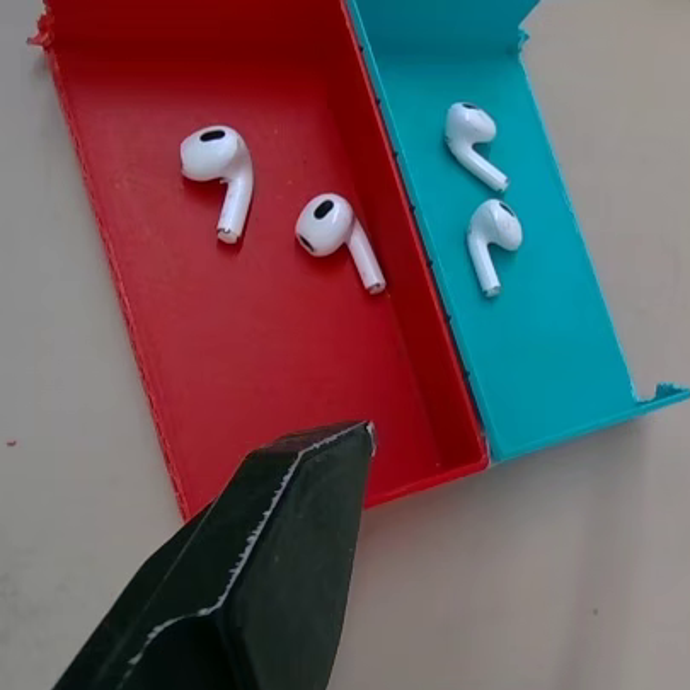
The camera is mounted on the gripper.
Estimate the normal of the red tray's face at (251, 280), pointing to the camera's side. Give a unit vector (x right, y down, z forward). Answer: (0.18, -0.29, -0.94)
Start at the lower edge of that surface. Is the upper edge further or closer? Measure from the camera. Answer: Further.
